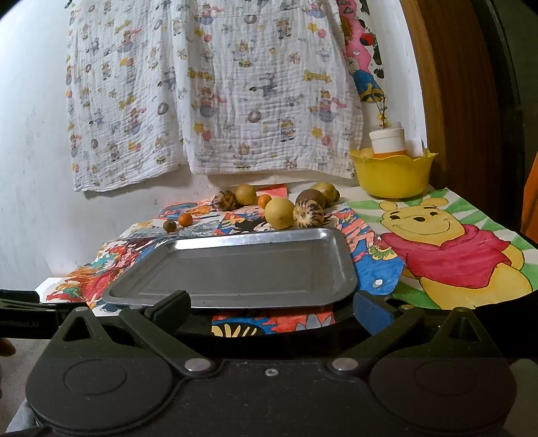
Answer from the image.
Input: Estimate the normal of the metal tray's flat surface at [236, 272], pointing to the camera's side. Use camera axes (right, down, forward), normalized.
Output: x=-0.15, y=-0.94, z=-0.31
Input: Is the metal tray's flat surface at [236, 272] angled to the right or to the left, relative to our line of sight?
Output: Left.
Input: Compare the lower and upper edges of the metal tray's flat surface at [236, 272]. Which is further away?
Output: The upper edge.
